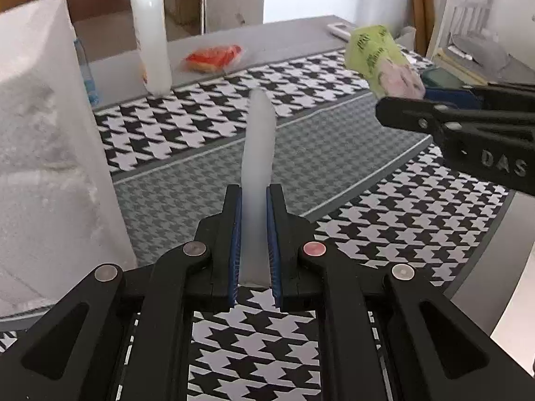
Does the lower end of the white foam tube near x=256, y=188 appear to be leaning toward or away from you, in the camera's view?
Toward
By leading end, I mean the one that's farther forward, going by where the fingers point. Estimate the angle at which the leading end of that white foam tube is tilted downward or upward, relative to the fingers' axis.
Up by 34°
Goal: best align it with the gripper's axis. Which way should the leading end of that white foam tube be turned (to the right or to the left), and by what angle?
Turn it left by 4°
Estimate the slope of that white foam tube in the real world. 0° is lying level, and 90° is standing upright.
12°
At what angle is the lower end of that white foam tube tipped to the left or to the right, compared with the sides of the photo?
Left by 3°
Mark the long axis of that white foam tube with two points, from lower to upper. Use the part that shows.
x=251, y=287 and x=261, y=89
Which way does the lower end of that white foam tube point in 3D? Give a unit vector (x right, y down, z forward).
x=-0.03, y=0.91, z=-0.41
